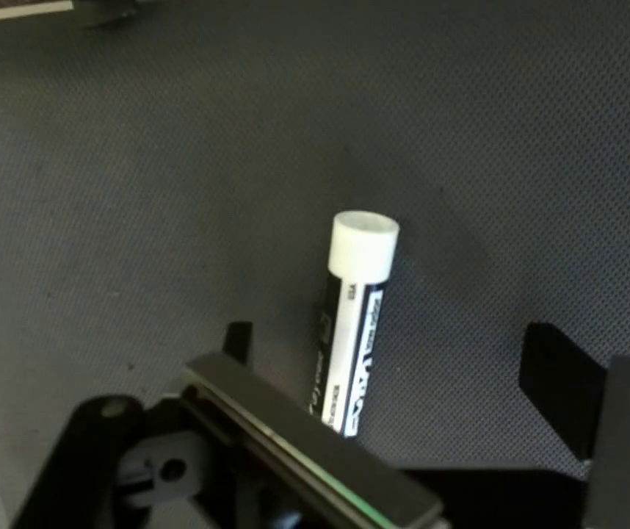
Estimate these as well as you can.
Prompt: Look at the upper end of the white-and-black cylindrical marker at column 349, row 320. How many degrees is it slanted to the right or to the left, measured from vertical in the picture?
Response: 9° to the right.

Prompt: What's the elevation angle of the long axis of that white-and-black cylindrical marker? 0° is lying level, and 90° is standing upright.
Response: 5°.

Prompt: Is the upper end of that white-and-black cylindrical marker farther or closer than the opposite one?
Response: Closer.

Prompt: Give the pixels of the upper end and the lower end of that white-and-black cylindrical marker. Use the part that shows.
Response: column 367, row 211 and column 331, row 433

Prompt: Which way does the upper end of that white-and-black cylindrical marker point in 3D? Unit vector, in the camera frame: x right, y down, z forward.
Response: (0.11, -0.90, -0.43)

